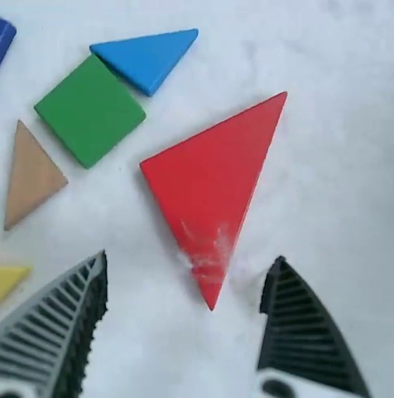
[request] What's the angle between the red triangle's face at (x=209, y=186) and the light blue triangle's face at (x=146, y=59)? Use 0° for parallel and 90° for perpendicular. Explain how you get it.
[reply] Normal (right, down, forward): [0.11, 0.00, -0.99]
Other normal: [0.14, -0.06, -0.99]
Result: 4 degrees
